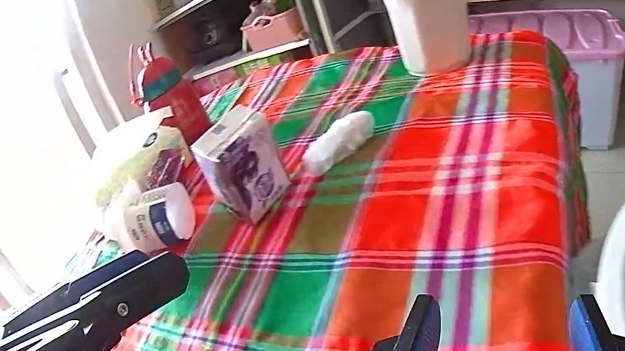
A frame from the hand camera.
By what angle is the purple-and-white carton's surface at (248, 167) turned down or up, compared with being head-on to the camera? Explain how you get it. Normal (right, down, forward): x=0.69, y=0.28, z=-0.66
Result: down by 19 deg
